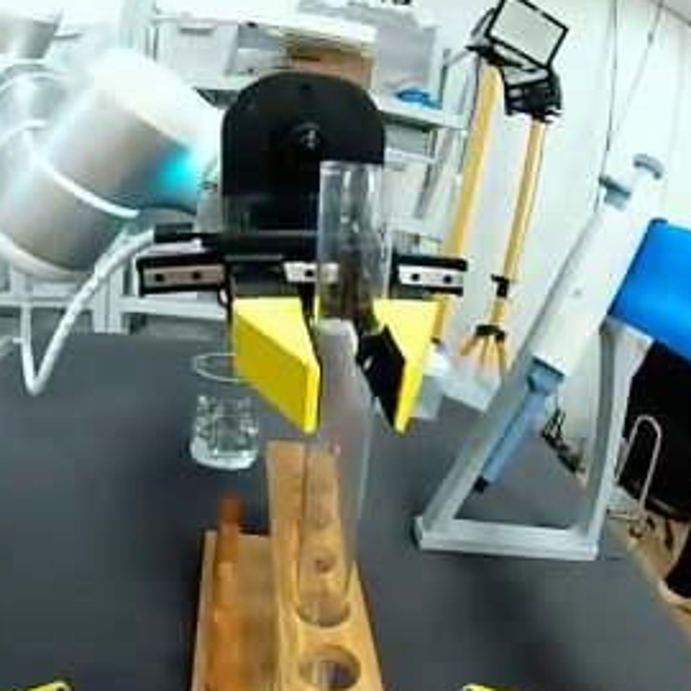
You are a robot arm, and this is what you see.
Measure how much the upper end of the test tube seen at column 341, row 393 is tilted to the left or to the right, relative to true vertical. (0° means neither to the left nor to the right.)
to the left by 6°

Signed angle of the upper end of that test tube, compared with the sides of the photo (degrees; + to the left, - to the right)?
-5

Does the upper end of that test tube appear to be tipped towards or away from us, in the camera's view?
towards us

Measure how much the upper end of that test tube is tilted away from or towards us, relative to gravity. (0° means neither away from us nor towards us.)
away from us by 1°

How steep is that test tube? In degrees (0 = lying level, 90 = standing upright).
84°

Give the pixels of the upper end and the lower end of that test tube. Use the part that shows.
column 355, row 163 and column 319, row 625

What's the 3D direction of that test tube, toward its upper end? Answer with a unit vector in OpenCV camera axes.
[0.08, -0.97, -0.24]

